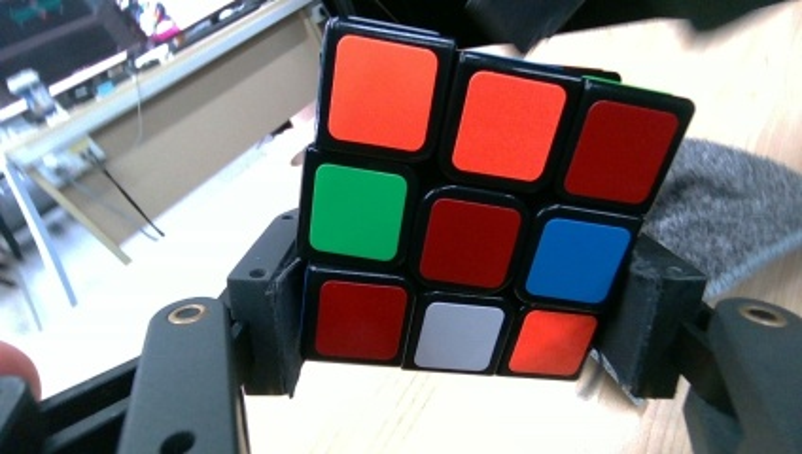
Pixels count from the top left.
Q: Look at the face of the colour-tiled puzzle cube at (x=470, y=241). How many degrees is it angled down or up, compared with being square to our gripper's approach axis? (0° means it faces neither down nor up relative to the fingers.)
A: down by 2 degrees
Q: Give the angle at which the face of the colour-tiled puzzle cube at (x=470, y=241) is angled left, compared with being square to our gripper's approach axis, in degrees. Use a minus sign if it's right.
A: 1
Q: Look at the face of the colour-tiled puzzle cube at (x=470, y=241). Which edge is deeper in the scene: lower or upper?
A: lower
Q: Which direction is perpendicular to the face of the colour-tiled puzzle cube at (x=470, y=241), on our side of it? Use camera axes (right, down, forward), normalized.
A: (-0.02, 0.34, -0.94)
